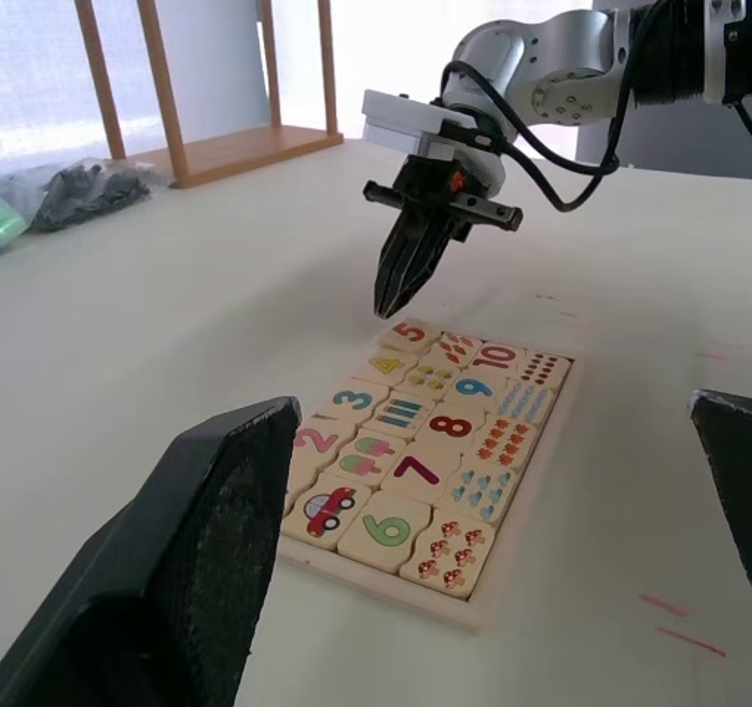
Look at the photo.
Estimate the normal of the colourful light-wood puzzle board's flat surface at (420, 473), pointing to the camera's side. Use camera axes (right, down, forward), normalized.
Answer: [-0.03, -0.86, -0.51]
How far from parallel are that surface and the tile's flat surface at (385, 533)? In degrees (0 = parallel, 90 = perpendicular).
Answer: 1°
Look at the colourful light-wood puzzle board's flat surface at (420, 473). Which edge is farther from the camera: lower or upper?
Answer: upper
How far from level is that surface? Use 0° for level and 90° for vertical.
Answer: 0°
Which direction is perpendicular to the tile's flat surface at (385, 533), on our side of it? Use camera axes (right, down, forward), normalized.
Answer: [-0.03, -0.85, -0.53]
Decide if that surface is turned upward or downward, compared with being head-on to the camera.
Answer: up
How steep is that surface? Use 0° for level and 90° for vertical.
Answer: 1°
